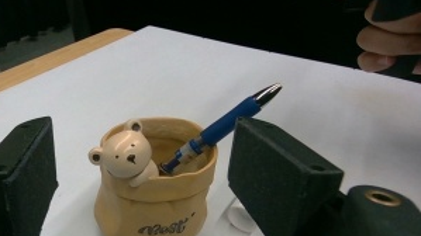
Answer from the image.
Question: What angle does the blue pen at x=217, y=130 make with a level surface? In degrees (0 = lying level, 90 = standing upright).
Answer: 46°

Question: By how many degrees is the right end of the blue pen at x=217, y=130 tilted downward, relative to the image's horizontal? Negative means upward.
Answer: -37

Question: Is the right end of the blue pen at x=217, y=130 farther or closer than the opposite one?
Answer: closer

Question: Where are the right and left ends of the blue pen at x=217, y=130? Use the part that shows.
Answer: x=279, y=84 and x=161, y=171

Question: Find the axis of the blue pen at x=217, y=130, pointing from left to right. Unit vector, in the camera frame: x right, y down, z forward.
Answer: x=0.77, y=-0.61, z=-0.20

